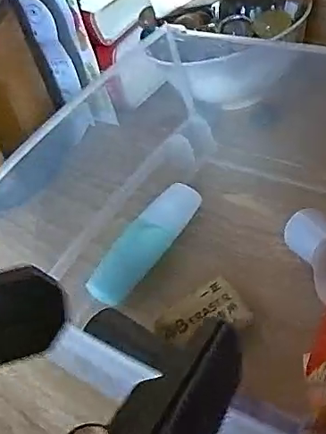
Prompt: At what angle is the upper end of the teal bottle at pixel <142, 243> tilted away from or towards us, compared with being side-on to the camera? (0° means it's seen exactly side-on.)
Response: 15° away.

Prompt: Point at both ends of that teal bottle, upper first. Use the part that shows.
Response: <191, 186> and <94, 301>

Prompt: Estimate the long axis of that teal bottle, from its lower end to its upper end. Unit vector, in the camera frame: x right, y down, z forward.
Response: [0.64, -0.70, 0.31]

